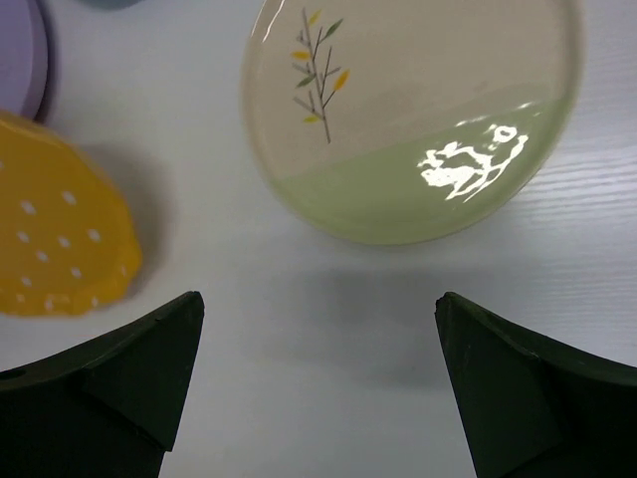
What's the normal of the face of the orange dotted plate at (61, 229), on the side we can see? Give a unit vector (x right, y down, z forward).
[0.04, 0.59, -0.81]
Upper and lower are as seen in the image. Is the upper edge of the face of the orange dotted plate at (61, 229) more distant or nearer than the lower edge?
Nearer.
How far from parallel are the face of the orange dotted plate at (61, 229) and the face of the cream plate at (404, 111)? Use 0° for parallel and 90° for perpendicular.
41 degrees.
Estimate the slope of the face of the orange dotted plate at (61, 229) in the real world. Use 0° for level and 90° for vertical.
41 degrees.
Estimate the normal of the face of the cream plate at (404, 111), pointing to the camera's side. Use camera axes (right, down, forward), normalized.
[-0.41, 0.05, -0.91]
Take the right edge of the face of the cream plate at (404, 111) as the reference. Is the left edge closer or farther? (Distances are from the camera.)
Farther.
